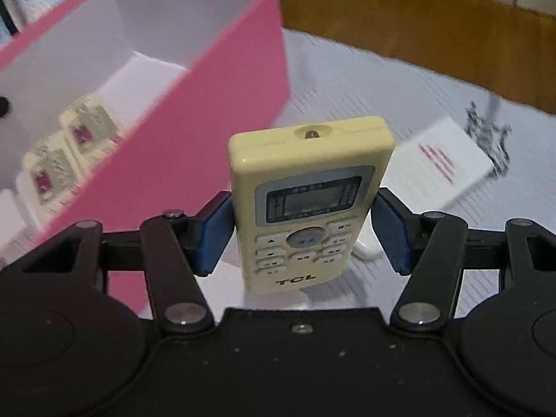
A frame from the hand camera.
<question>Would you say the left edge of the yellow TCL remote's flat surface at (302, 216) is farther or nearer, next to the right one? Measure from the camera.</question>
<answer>Nearer</answer>
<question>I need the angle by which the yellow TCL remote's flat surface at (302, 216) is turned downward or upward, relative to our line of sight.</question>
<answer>57 deg down</answer>
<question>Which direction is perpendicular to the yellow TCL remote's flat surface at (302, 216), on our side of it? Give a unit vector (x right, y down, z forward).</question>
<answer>(0.19, 0.81, -0.55)</answer>
